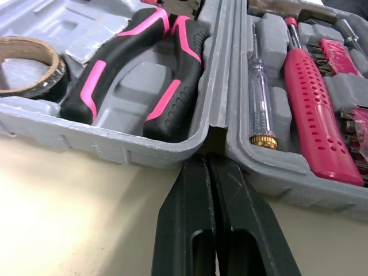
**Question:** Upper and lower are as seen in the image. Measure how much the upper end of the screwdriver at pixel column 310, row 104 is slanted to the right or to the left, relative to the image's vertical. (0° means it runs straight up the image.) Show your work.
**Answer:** Ends: upper column 285, row 19; lower column 334, row 189
Result: 16 degrees to the left

